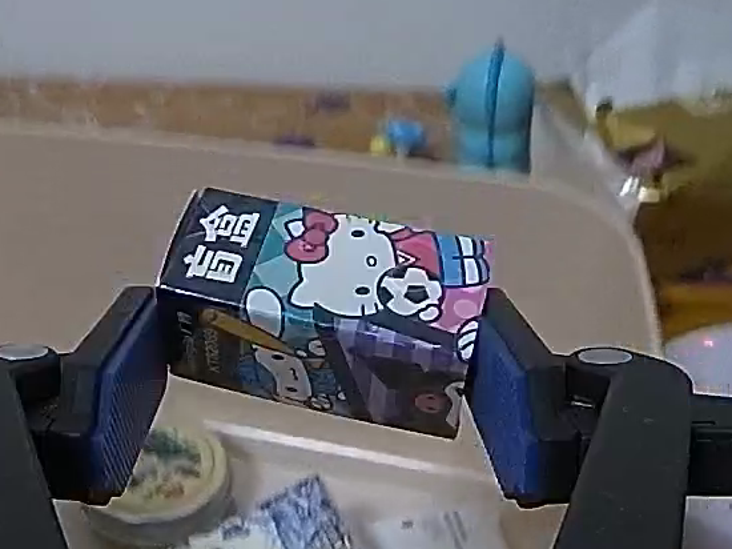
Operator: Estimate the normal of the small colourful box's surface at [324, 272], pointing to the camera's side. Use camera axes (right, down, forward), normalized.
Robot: (0.04, -0.58, -0.82)
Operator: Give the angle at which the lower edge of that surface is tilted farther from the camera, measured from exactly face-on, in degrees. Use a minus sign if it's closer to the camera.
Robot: -35
